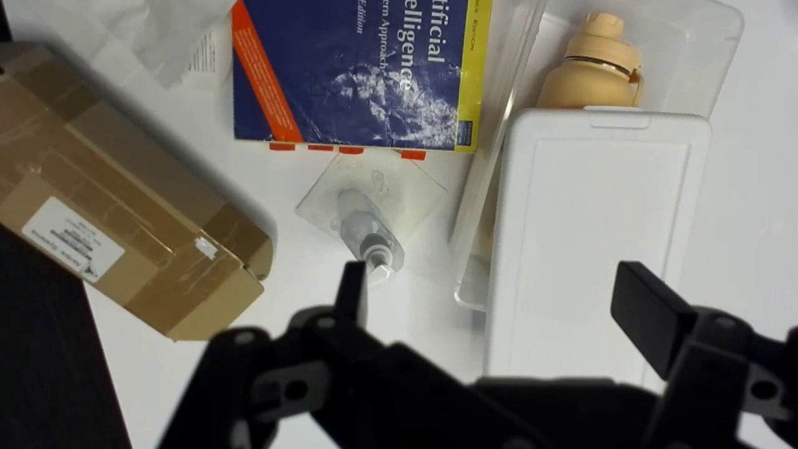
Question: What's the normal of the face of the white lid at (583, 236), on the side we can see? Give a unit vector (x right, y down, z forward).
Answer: x=0.16, y=0.26, z=-0.95

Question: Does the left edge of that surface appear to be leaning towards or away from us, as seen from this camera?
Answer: Towards

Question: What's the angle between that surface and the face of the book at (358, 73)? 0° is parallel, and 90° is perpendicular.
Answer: 2 degrees

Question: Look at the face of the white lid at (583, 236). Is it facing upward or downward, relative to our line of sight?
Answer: Down

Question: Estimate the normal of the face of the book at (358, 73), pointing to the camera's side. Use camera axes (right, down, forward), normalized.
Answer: x=0.19, y=0.25, z=-0.95

